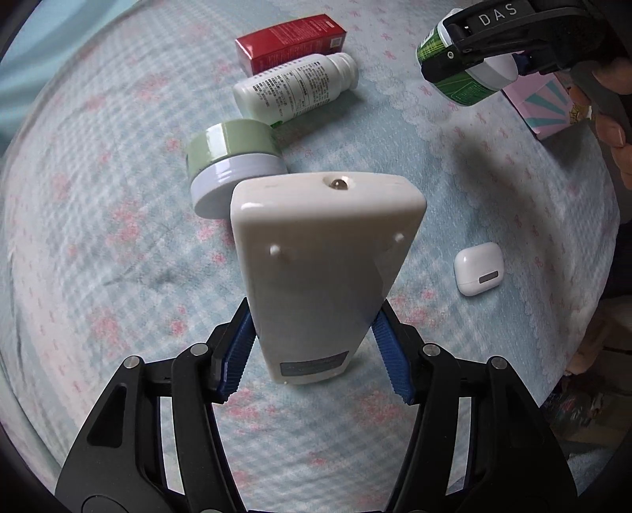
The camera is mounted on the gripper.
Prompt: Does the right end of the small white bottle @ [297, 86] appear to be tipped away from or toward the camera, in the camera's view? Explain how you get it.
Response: Ends: right [356, 65]; left [240, 112]
Axis, left to right (right, down, forward): (0.82, -0.56, 0.13)
Result: away

